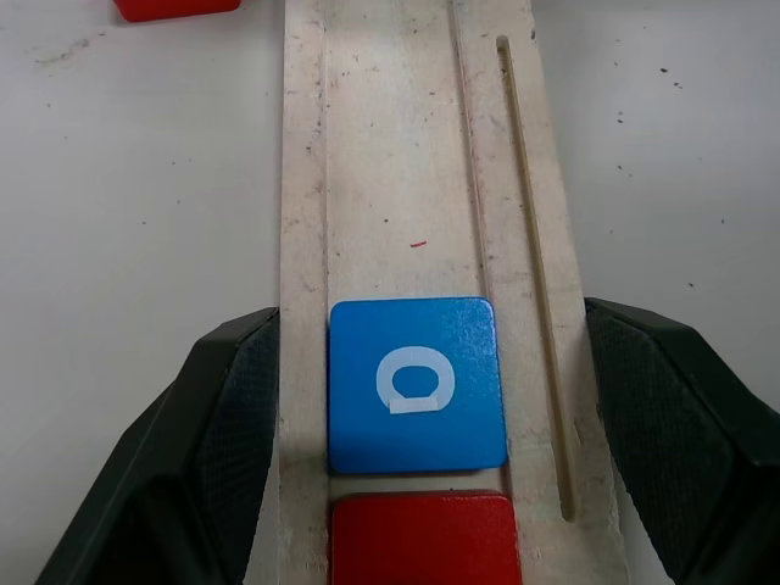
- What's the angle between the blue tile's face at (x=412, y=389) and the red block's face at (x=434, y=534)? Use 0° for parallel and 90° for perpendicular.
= 8°.
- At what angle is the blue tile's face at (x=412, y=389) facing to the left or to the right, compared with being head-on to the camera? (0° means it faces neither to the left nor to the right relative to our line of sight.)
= 0°.
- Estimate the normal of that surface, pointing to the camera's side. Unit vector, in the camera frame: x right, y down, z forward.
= [-0.04, -0.27, -0.96]
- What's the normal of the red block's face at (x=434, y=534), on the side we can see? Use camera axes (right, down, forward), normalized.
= [-0.01, -0.40, -0.92]
